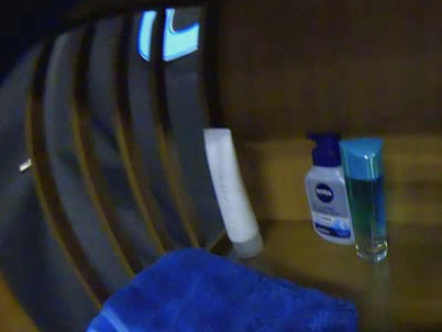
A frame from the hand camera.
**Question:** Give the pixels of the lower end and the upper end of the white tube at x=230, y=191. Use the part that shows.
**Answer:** x=252, y=256 and x=214, y=125

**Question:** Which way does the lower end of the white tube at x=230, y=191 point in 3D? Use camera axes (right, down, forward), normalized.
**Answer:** [0.27, 0.92, 0.29]

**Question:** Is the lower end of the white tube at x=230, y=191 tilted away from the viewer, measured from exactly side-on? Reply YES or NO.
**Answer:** YES

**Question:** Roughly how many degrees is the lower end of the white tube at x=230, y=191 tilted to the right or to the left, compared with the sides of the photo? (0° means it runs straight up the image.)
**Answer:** 16° to the right

